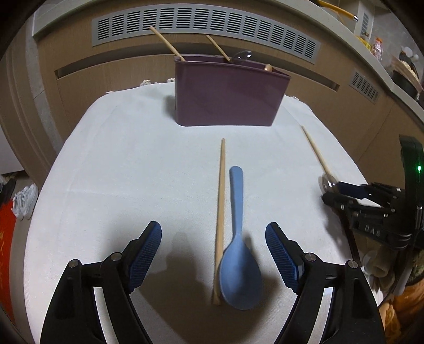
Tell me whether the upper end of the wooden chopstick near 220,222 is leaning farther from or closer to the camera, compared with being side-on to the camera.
Farther.
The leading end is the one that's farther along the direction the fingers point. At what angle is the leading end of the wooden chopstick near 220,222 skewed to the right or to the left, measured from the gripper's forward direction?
5° right.
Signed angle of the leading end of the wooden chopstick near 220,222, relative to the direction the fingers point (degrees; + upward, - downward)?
35
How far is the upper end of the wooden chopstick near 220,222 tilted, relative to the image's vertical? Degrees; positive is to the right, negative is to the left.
3
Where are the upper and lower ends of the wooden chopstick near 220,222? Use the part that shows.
223,138 and 214,304
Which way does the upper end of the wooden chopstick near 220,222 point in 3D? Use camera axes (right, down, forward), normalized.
(0.07, -0.74, 0.67)
